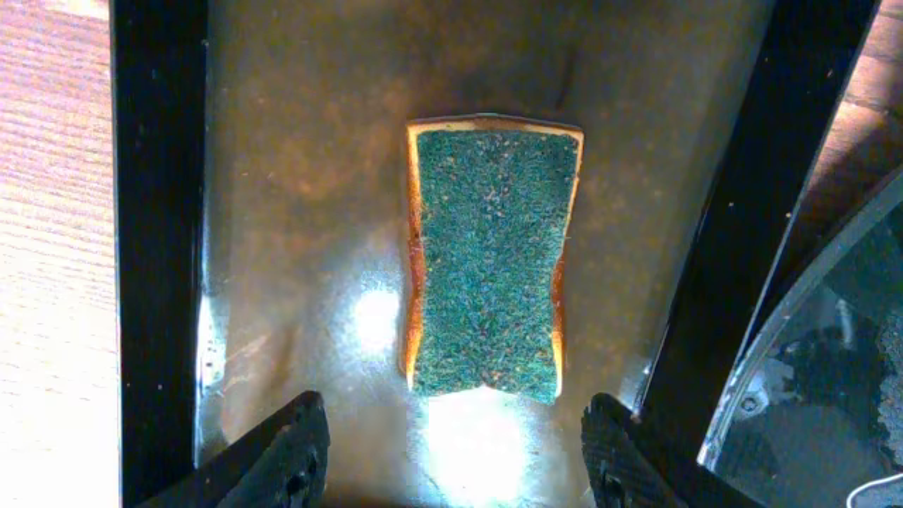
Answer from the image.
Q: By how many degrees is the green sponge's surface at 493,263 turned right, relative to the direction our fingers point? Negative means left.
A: 0
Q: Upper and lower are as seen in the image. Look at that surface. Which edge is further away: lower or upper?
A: lower
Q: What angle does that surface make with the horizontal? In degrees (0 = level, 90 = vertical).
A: 3 degrees
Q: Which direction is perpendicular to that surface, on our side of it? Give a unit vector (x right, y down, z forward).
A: x=-0.01, y=0.23, z=-0.97
